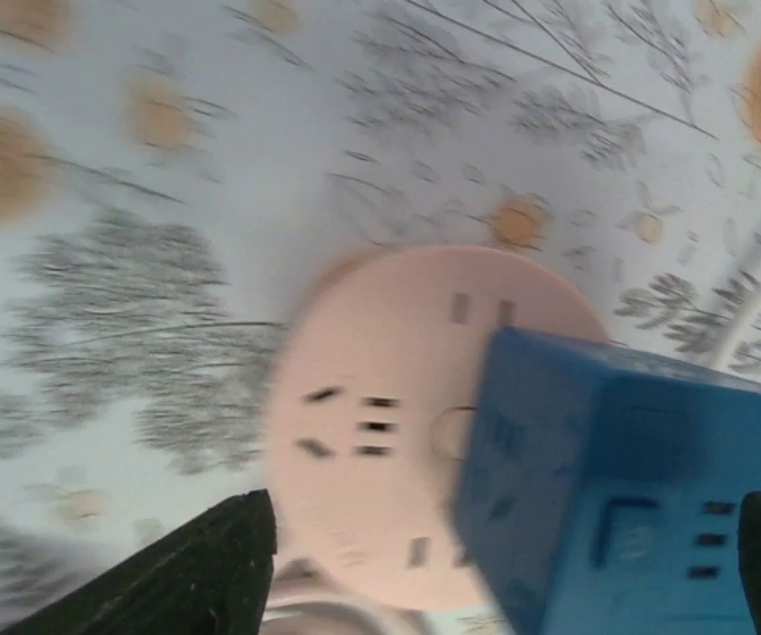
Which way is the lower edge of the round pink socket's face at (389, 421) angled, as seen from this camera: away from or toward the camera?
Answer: away from the camera
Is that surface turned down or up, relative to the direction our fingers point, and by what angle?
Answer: 17 deg up
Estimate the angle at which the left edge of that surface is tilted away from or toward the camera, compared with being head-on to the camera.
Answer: 8 deg toward the camera
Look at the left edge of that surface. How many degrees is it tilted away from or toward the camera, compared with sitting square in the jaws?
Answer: 19 deg toward the camera
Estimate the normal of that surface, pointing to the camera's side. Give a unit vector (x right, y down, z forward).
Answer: [0.11, 0.12, -0.99]
